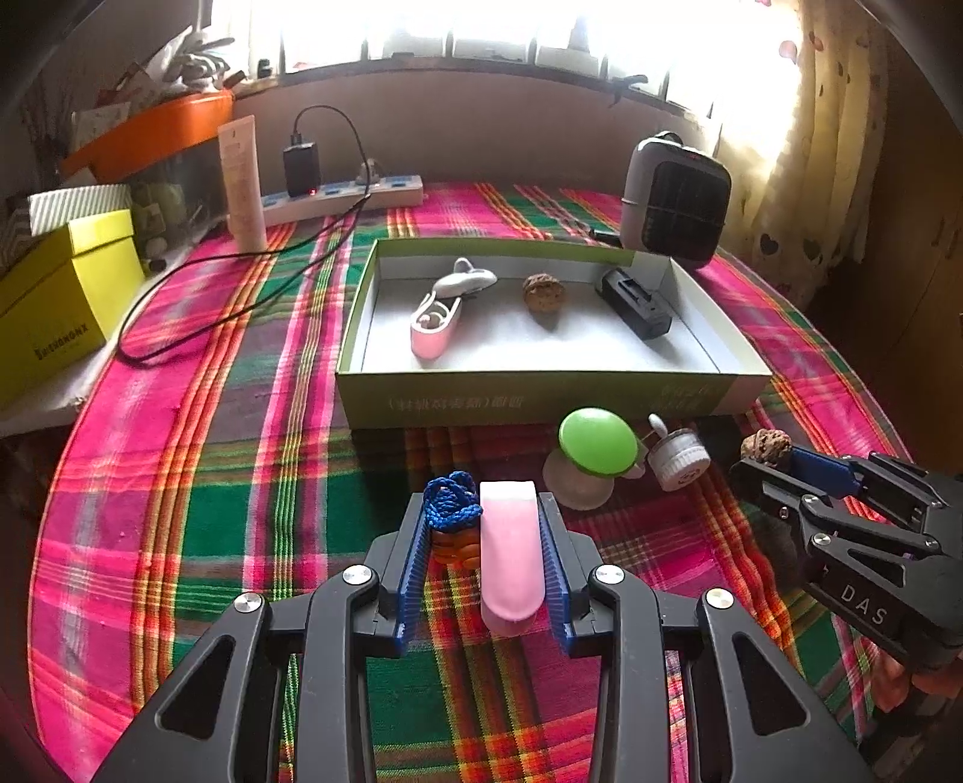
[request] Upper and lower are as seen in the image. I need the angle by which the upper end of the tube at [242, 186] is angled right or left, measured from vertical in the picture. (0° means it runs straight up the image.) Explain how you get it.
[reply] Ends: upper [235, 119]; lower [253, 254]
Result: 8 degrees left.
